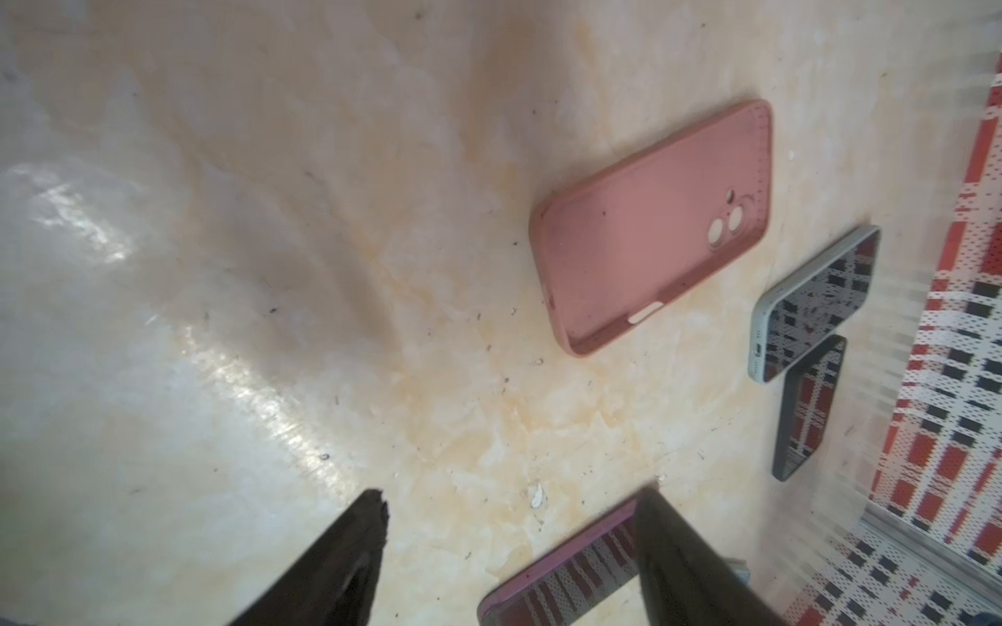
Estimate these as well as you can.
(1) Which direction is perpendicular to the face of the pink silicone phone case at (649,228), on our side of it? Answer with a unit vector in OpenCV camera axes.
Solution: [0.44, 0.34, -0.83]
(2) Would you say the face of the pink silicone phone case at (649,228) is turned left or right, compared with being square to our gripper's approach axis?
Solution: right
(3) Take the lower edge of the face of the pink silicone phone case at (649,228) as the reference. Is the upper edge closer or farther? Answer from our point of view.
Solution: closer
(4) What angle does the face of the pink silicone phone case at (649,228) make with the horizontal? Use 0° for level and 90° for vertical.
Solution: 0 deg
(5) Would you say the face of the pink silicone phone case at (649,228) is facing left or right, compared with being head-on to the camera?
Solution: right
